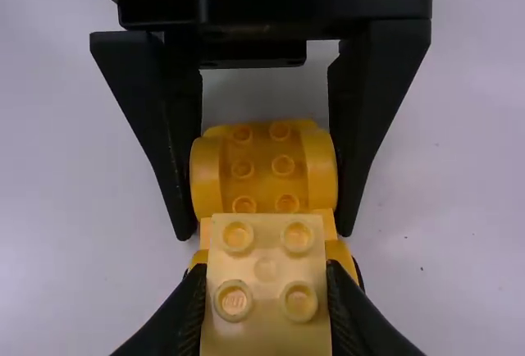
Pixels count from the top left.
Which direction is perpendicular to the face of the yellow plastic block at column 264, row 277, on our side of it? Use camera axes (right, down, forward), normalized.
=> (-0.03, -0.39, -0.92)
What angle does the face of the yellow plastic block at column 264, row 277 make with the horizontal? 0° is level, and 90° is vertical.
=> 1 degree
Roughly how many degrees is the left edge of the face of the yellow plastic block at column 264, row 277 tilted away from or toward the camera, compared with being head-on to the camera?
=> 1 degree away
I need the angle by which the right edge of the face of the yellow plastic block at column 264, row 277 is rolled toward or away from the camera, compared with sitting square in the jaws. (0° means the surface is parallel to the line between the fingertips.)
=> 1 degree toward
